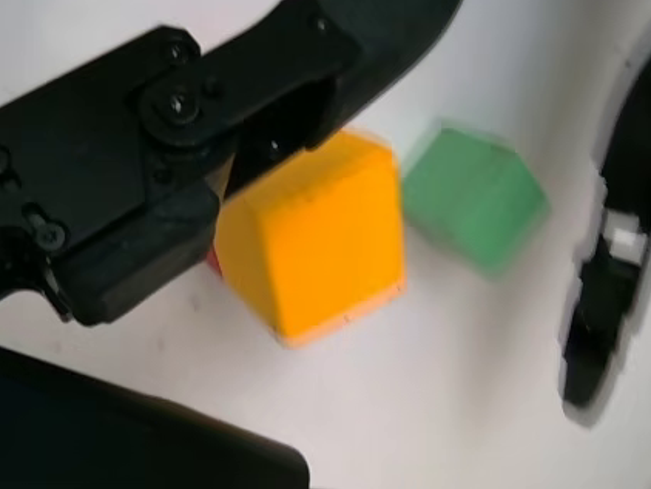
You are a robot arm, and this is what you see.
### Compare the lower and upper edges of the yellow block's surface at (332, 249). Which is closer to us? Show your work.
Normal (right, down, forward): [0.52, 0.39, -0.76]
Result: upper

